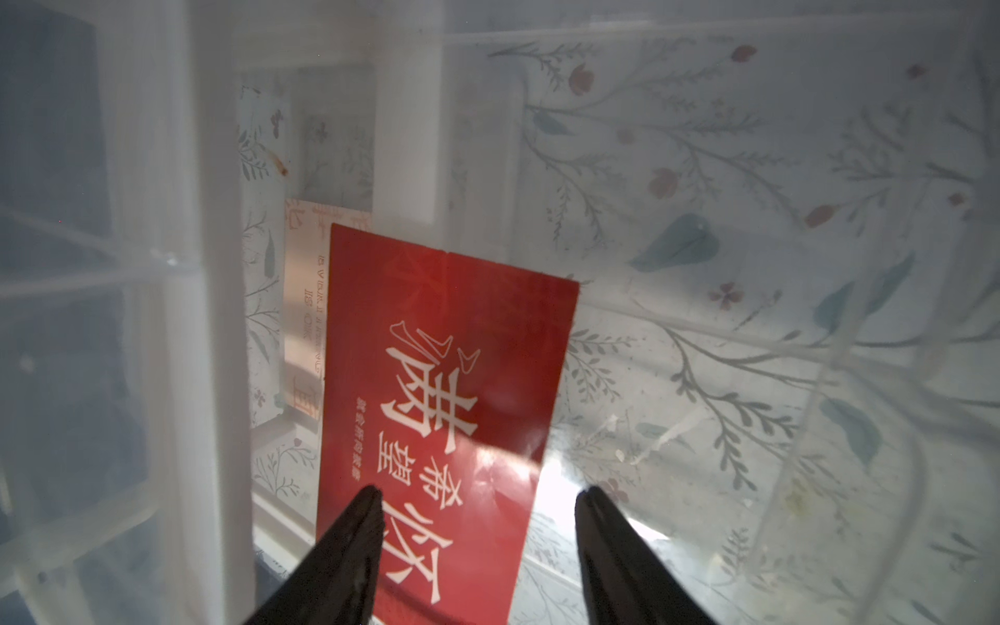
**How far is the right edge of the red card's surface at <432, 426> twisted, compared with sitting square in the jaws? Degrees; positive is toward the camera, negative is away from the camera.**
26

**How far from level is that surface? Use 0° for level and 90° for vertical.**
1°

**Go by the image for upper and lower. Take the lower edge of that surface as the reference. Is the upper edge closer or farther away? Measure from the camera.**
closer

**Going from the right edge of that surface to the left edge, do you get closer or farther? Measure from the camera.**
farther

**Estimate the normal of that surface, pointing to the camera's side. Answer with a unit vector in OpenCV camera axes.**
[-0.41, 0.14, -0.90]

